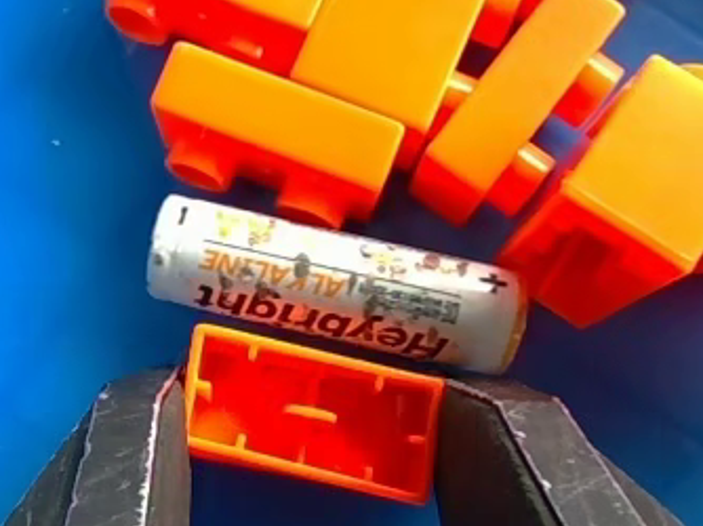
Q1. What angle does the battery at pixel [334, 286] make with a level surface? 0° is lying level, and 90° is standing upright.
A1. 0°.

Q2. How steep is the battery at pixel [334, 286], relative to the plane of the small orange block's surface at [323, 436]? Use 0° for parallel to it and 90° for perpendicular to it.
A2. 2°.

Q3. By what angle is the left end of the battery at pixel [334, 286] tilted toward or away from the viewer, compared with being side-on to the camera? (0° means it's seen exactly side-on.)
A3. 2° toward.

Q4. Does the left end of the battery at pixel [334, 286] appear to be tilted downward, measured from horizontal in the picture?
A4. No.

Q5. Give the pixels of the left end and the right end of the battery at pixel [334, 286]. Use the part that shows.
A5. [151, 244] and [523, 330]

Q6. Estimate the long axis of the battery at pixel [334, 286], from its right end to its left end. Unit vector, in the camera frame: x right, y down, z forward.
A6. x=-0.97, y=-0.23, z=-0.04

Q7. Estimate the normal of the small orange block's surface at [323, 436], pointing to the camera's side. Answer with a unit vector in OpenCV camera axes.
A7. x=0.12, y=-0.17, z=-0.98

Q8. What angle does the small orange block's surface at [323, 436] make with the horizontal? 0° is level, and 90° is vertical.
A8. 6°.

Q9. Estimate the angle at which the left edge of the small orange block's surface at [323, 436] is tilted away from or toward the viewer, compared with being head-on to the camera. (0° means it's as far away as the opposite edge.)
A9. 5° toward.

